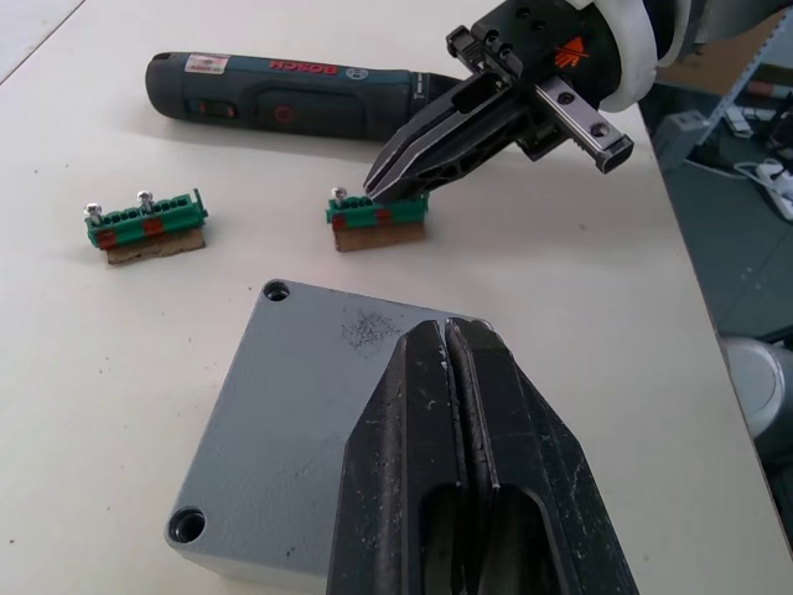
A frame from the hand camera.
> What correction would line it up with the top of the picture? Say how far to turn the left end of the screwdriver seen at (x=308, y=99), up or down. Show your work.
Ends: left (x=145, y=82); right (x=453, y=114)
Result: turn it down by 6 degrees
